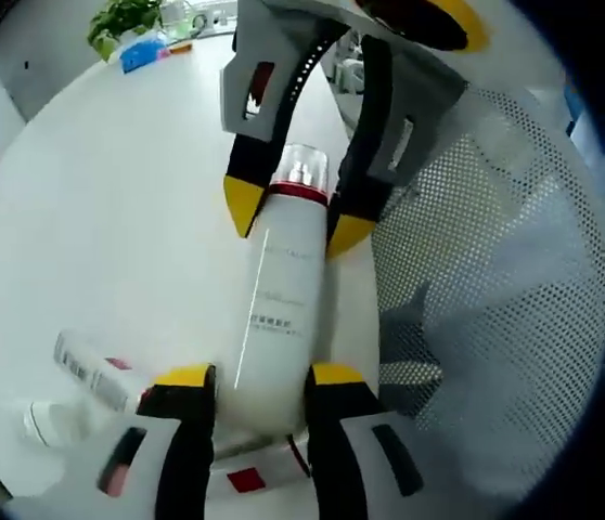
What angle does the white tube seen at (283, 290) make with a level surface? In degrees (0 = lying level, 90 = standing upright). 2 deg
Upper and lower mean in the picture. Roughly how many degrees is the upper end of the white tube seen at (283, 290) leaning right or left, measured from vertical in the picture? right by 9 deg
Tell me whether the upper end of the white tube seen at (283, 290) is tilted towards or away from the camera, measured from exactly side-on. away
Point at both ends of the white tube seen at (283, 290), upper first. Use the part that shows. (303, 146) and (256, 432)
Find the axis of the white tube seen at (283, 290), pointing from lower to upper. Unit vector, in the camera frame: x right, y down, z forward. [0.12, -0.92, 0.37]
